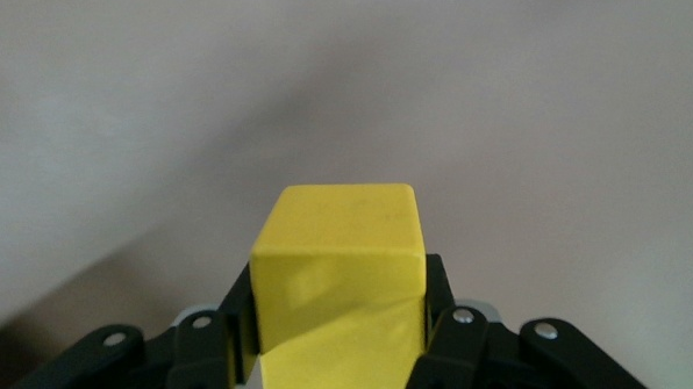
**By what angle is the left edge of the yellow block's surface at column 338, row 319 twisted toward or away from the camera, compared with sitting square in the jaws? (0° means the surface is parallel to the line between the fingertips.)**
2 deg away

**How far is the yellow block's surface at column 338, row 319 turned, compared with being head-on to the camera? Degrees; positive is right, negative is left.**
-6

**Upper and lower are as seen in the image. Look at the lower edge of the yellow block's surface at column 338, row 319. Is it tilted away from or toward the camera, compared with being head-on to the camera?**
away

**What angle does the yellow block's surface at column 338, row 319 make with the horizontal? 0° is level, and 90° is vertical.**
7 deg

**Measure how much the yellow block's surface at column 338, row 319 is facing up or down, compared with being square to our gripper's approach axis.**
4 deg down

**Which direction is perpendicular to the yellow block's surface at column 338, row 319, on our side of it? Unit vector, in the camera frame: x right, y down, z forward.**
(-0.08, 0.35, -0.93)

